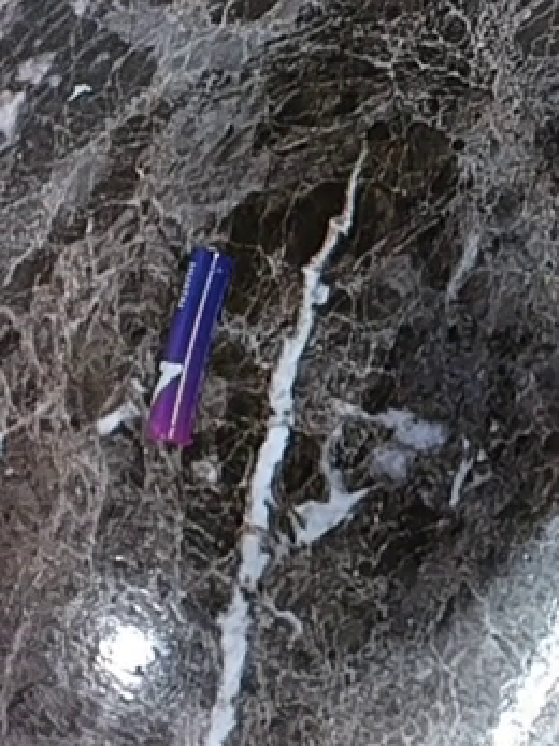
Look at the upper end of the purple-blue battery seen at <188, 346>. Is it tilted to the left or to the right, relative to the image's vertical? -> To the right.
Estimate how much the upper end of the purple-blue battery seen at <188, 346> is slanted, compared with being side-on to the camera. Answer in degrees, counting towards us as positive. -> -3
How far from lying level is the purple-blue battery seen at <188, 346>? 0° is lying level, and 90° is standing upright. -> 1 deg.
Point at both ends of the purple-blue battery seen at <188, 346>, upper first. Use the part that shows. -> <217, 251> and <165, 443>
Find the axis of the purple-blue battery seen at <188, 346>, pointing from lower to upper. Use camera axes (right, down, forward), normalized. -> (0.26, -0.97, 0.05)
